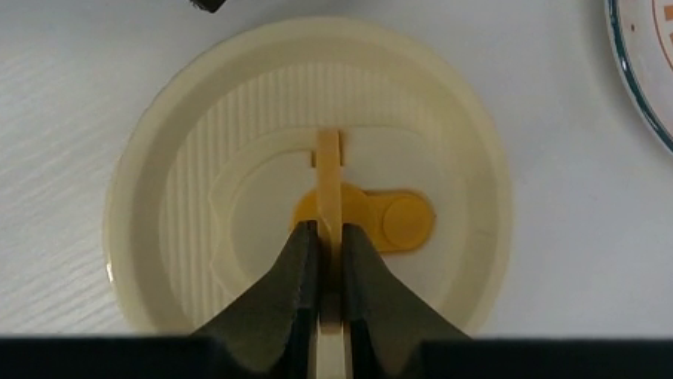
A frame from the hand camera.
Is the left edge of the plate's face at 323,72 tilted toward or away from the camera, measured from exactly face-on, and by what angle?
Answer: 6° toward
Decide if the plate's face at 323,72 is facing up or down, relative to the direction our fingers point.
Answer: up
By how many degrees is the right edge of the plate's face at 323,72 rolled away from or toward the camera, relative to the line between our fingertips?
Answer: 8° away
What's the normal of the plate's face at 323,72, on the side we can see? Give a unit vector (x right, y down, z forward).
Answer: (0.13, 0.16, -0.98)
